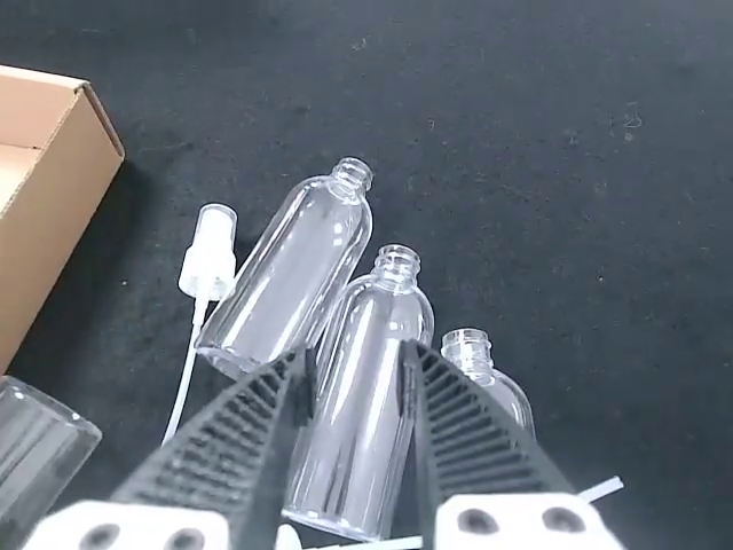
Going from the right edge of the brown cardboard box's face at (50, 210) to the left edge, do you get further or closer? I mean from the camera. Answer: Closer.
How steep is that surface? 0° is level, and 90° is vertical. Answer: 88°.
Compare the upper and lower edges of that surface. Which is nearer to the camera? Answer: Upper.
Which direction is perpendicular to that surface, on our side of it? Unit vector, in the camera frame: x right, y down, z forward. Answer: (0.97, 0.23, -0.09)
